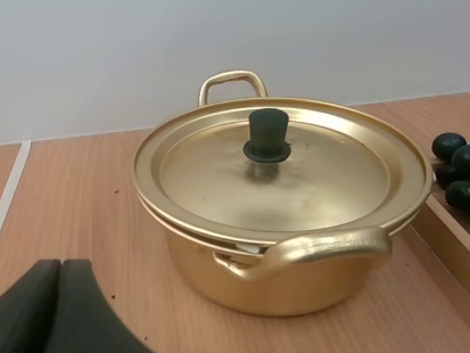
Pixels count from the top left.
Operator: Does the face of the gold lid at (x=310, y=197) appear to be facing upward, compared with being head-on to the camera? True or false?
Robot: True
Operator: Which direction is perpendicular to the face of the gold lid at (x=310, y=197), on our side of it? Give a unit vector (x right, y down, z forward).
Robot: (0.00, -0.83, -0.56)
